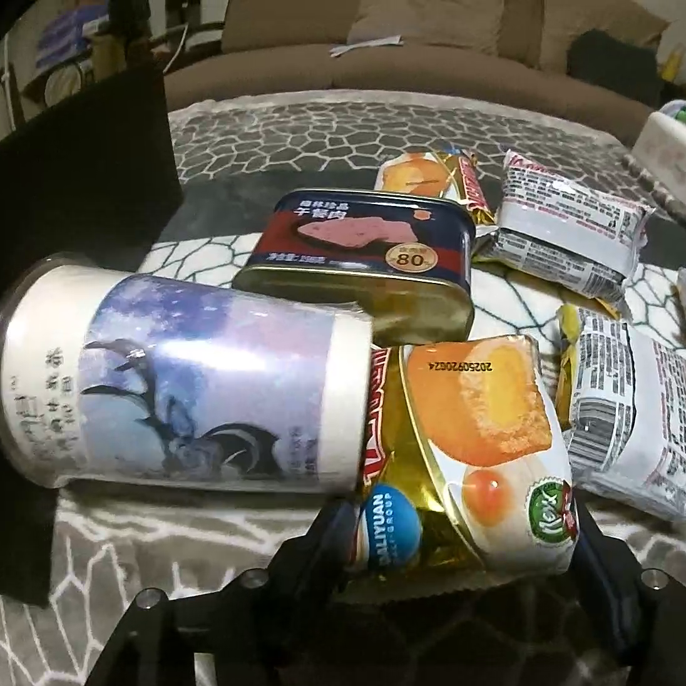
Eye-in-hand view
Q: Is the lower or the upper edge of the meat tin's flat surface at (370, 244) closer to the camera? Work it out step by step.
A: Normal (right, down, forward): [-0.05, -0.63, -0.78]
Result: the lower edge
